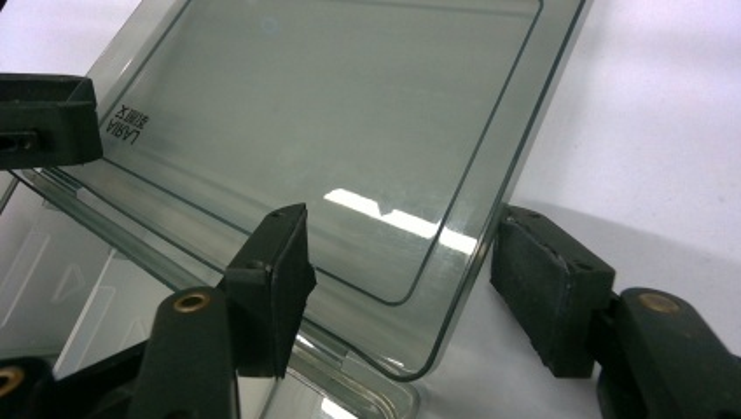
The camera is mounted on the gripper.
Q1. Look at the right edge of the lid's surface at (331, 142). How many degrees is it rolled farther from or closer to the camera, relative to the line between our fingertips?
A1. 22° closer

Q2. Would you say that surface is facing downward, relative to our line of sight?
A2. no

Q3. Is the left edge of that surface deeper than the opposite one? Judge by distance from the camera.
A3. yes

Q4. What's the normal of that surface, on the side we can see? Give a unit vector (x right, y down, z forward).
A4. [-0.37, -0.27, -0.89]

